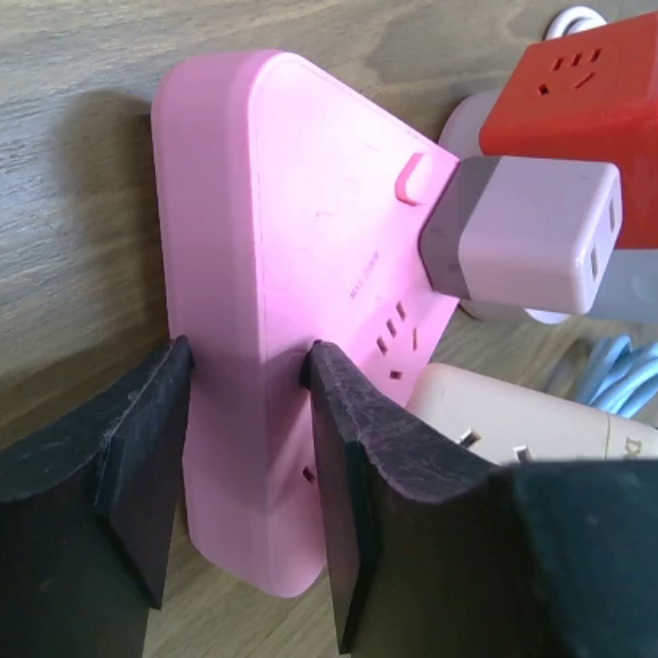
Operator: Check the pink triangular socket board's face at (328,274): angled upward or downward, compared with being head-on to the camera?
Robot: Down
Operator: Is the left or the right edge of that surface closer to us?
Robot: Left
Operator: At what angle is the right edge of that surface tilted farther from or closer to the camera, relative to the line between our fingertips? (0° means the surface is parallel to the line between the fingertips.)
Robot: Farther by 50°
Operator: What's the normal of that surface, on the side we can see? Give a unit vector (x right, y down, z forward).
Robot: x=0.82, y=0.18, z=-0.55
